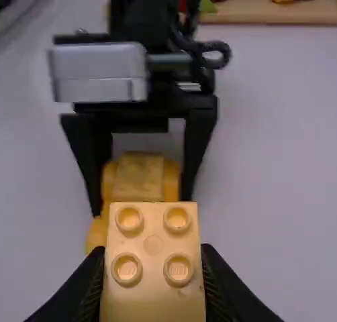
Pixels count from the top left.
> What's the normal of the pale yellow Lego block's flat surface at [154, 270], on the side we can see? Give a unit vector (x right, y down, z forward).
[0.03, -0.53, -0.85]
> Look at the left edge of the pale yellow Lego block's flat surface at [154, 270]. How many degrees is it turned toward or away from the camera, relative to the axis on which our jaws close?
0 deg
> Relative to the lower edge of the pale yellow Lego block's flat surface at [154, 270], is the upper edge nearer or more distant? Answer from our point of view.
More distant
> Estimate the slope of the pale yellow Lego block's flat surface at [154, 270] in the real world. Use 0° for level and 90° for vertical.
7 deg
